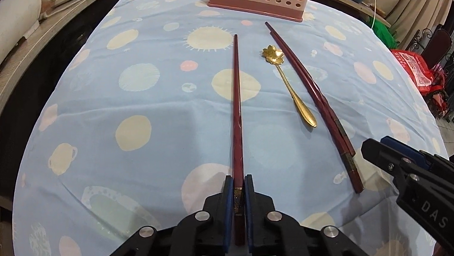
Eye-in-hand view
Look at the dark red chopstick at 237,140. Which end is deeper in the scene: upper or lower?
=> upper
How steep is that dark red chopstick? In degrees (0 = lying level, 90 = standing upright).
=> 1°
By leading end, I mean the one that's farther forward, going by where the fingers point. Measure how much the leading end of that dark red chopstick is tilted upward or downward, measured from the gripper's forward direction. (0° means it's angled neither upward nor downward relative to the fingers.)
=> up by 43°
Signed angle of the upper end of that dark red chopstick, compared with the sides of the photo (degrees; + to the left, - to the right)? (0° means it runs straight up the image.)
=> 1
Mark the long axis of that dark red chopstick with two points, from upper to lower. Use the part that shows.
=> 235,34 and 239,245
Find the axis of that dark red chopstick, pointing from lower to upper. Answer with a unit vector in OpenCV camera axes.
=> (0.01, -0.84, 0.55)
